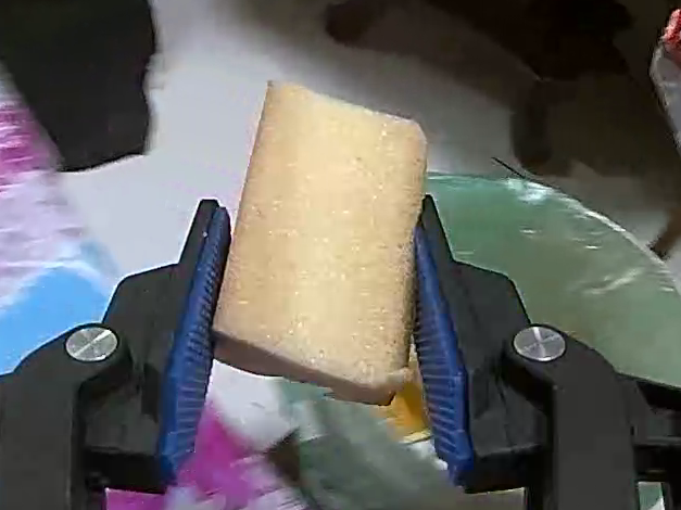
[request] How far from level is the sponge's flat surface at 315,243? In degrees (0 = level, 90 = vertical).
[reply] 18 degrees
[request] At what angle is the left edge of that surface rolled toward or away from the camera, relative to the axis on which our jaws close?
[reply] 9 degrees toward the camera
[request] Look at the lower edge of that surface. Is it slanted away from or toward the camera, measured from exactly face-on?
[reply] toward the camera
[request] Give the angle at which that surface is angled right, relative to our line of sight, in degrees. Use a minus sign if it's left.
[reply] 10
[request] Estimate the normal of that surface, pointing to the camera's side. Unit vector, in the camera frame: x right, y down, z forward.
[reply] [0.19, -0.34, -0.92]
